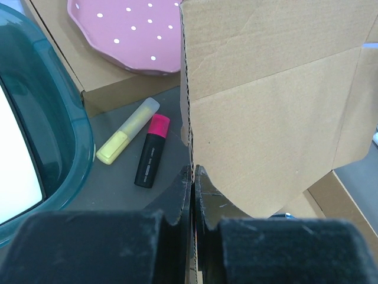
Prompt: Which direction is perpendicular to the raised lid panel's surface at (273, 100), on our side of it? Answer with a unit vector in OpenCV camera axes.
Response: [0.52, 0.39, -0.76]

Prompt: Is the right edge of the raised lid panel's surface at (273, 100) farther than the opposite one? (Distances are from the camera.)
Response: yep

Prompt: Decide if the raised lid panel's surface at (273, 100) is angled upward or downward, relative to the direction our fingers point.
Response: up

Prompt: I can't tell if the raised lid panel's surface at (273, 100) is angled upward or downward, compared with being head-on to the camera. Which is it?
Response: down

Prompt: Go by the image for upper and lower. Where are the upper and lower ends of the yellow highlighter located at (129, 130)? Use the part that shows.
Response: (156, 100) and (101, 161)

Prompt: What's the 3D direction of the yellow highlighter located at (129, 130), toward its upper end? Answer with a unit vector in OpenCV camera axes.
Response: [0.49, -0.71, 0.51]

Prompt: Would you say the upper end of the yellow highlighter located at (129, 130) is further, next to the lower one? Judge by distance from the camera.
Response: yep

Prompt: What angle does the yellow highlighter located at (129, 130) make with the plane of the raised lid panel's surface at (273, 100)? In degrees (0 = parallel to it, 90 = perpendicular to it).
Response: 24 degrees

